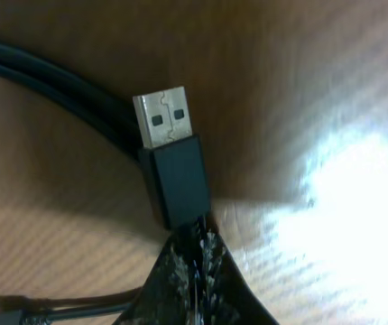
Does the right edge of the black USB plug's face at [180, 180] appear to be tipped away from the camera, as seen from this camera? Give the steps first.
Normal (right, down, forward): [0.45, 0.13, -0.88]
Result: Yes
